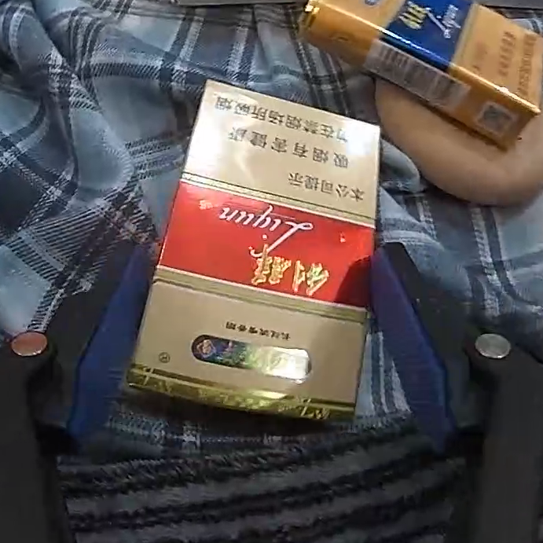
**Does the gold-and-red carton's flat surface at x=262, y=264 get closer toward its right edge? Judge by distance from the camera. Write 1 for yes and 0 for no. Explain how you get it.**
Normal (right, down, forward): (0.20, -0.29, -0.94)
Result: 0

